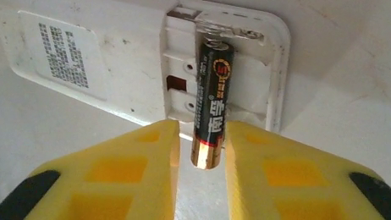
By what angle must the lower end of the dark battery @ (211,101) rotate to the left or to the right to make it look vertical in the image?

turn it to the right by 5°

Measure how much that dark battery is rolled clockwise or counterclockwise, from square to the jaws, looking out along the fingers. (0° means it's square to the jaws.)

clockwise by 4°

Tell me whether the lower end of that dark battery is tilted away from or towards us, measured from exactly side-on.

away from us

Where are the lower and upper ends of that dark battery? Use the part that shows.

(204,169) and (217,38)

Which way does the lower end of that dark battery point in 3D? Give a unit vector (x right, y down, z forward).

x=-0.06, y=0.80, z=0.59

